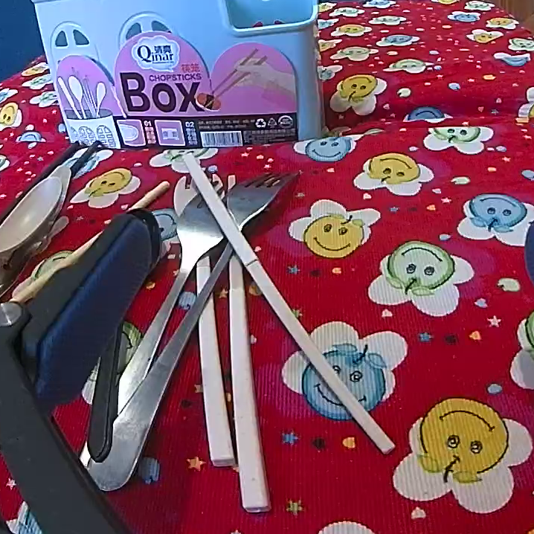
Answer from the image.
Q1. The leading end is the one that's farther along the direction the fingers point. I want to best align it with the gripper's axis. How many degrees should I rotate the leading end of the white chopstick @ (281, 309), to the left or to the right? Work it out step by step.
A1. Ends: upper (187, 154); lower (390, 451)
Axis, lower to upper (right, down, forward): (-0.42, -0.65, 0.64)
Fingers: (0.13, -0.60, 0.79)
Result: Turn it 32 degrees right

